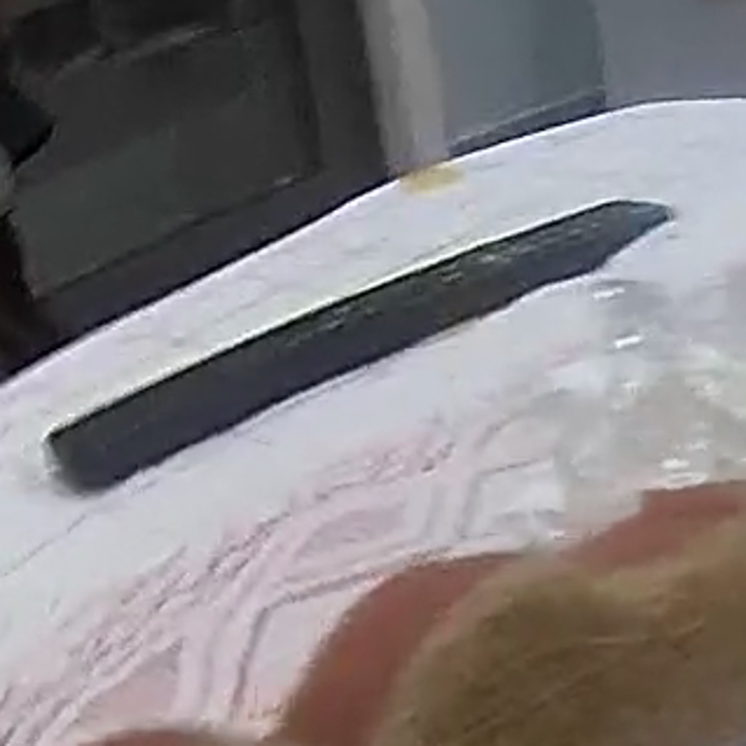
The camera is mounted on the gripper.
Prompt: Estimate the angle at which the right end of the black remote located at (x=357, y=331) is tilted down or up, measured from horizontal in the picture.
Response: 24° up

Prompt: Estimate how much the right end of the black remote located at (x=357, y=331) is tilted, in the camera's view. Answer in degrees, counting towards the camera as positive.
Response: -18

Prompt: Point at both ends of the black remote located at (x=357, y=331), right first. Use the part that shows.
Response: (x=669, y=208) and (x=56, y=476)

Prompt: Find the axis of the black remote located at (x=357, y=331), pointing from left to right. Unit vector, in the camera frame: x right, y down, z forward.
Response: (0.89, -0.35, 0.29)

